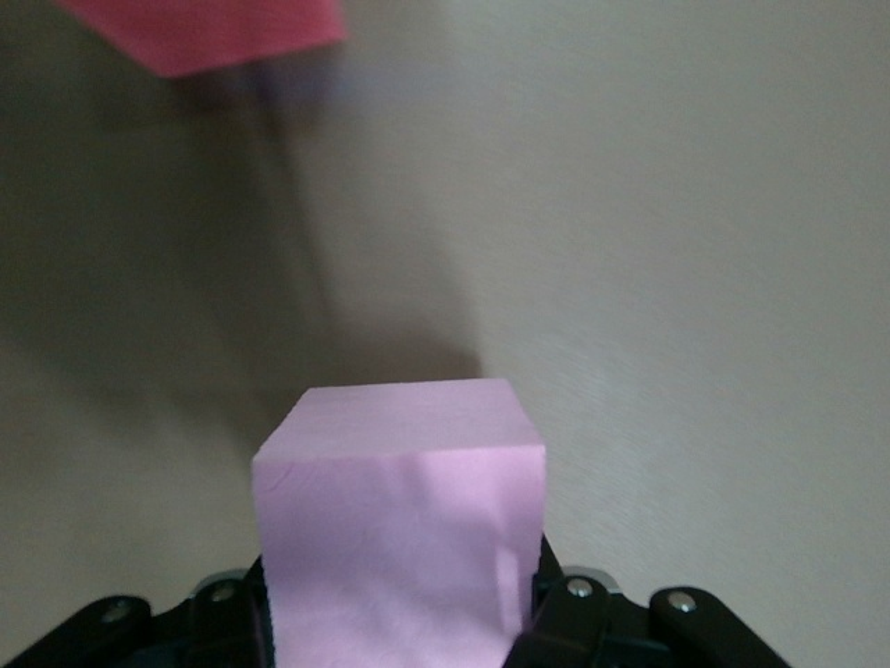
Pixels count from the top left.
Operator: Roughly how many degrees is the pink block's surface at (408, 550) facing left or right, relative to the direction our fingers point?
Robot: right by 4 deg
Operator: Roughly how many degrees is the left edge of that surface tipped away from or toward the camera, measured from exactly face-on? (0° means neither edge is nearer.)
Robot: toward the camera by 1 deg
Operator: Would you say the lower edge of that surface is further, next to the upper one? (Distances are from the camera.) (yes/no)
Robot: yes
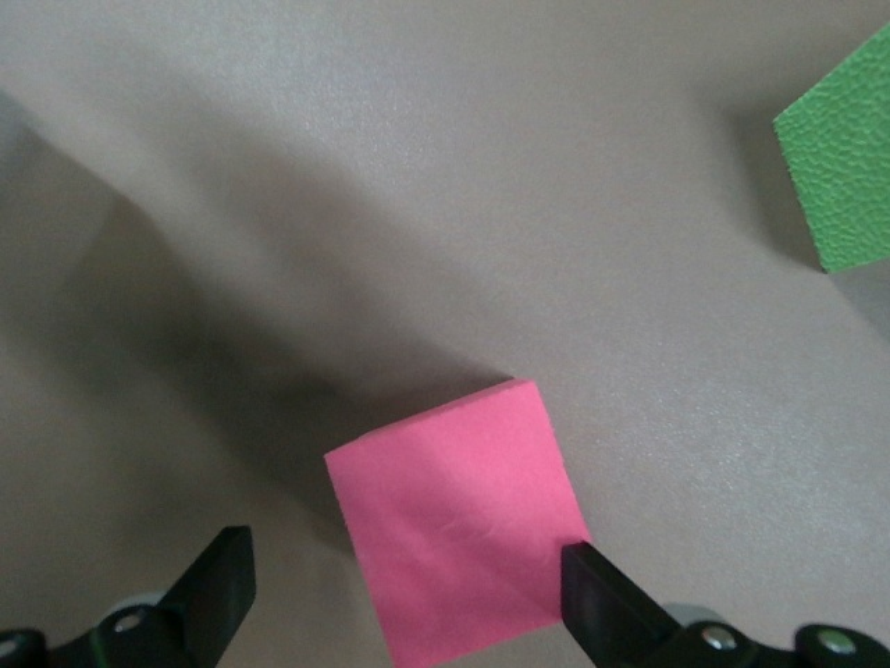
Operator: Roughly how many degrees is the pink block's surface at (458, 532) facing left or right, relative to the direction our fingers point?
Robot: right by 3 deg
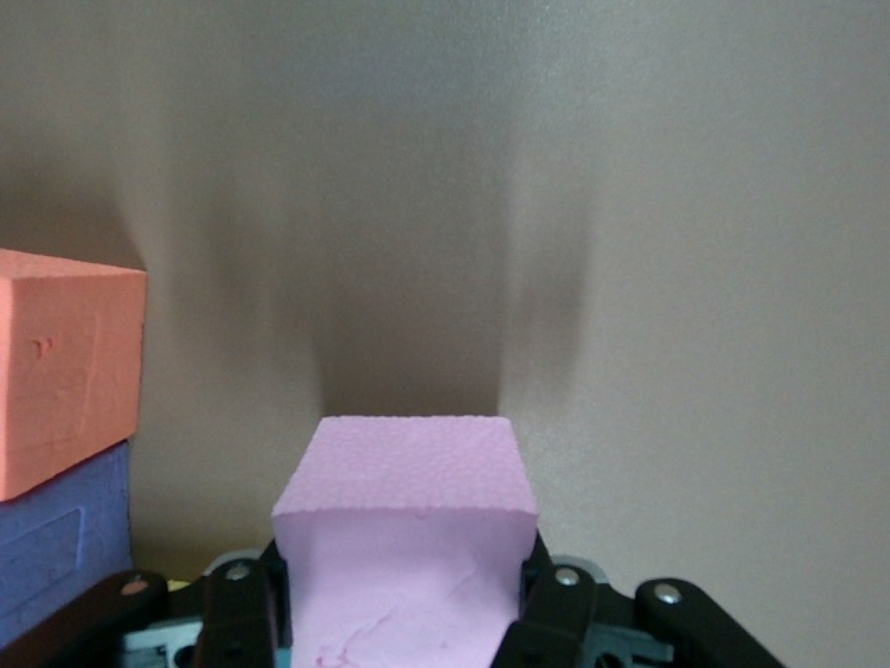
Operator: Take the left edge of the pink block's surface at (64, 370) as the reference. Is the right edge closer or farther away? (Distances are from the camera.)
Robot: farther away
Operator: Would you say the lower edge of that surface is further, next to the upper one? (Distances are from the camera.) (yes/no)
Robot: yes
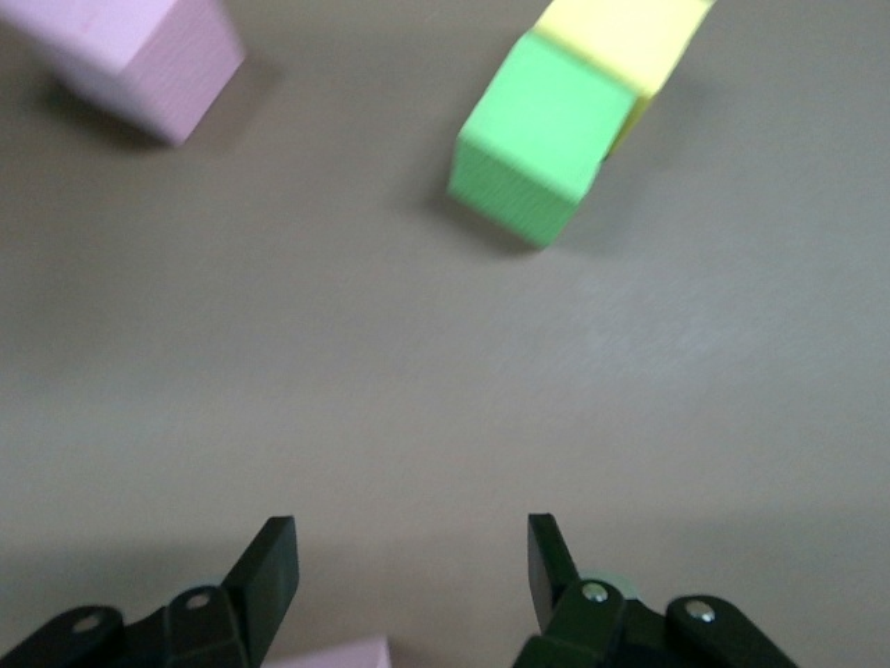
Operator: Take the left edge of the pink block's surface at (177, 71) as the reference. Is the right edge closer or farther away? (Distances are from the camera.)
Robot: farther away
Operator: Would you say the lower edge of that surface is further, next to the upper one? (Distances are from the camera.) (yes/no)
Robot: yes
